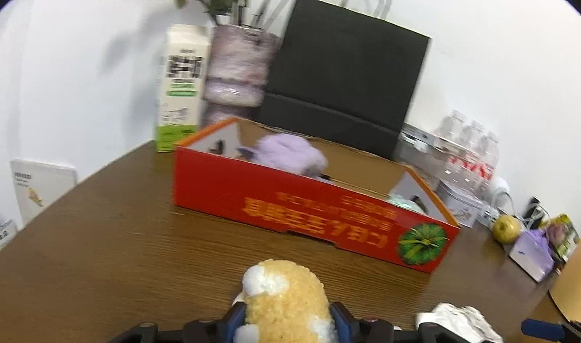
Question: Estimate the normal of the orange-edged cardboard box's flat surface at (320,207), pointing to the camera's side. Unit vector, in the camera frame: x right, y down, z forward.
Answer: (-0.11, 0.35, -0.93)

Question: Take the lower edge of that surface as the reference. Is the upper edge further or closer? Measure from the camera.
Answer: Closer.

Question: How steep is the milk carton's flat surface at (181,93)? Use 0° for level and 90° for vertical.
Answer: 89°.

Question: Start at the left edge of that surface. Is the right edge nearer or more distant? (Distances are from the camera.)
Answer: More distant.

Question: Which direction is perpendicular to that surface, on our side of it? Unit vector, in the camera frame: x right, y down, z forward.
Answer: (0.52, 0.39, -0.76)

